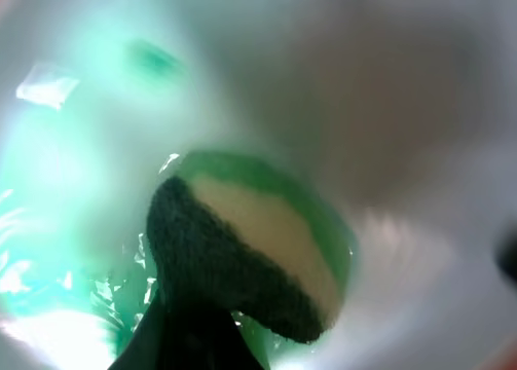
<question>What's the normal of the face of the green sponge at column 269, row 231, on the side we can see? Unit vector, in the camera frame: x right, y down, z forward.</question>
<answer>[0.53, 0.29, -0.80]</answer>
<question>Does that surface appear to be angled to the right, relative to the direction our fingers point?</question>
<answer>Yes</answer>
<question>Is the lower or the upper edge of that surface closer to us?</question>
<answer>Upper</answer>
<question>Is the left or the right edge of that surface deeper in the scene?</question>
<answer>Right</answer>
